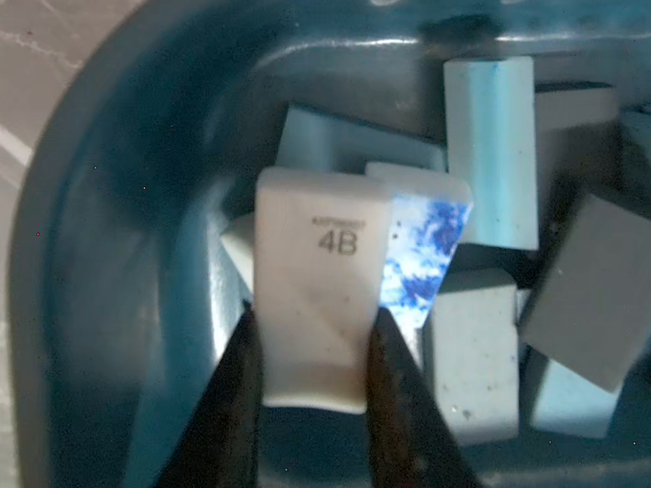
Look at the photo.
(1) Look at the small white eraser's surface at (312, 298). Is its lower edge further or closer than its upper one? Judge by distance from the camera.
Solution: further
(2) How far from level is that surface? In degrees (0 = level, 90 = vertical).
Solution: 7°
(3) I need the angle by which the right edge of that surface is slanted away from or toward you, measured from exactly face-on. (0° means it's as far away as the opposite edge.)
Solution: 3° toward
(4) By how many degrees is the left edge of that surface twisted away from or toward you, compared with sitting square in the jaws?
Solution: 2° away
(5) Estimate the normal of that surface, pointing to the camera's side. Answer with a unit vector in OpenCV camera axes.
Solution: (-0.02, 0.50, -0.87)
